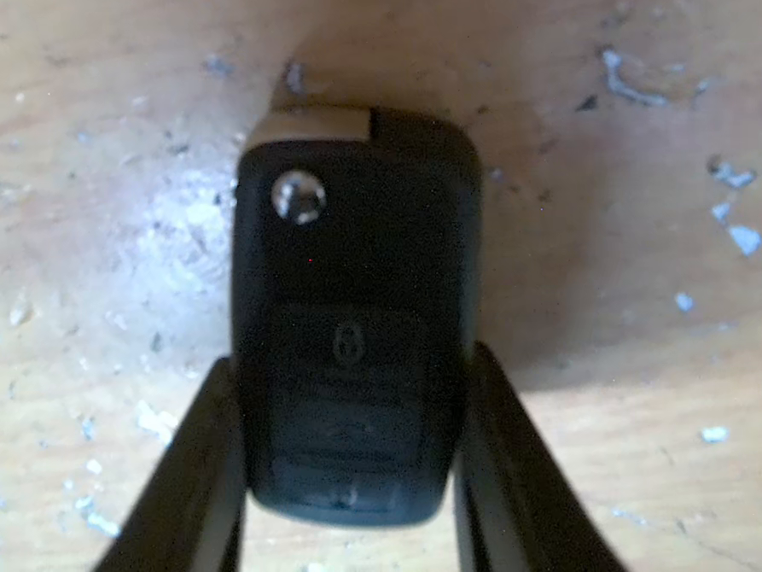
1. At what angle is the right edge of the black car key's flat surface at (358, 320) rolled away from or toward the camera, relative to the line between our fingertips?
Toward the camera by 4 degrees.
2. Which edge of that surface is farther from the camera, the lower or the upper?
The lower edge.
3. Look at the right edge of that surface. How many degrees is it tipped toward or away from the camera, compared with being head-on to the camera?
Toward the camera by 2 degrees.
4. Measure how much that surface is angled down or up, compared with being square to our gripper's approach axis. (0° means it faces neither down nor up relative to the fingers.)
Up by 16 degrees.
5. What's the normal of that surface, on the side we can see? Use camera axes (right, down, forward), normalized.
(0.00, 0.52, -0.86)
